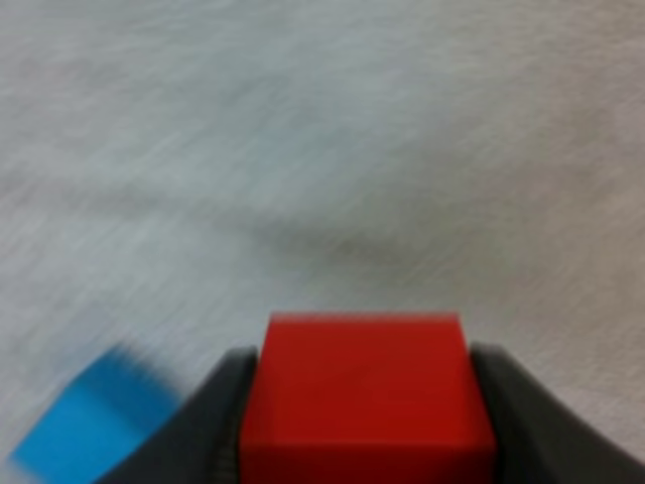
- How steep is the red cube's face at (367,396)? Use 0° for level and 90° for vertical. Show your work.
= Normal (right, down, forward): x=0.01, y=-0.88, z=-0.48
Up: x=-0.01, y=0.15, z=-0.99
Result: 70°.
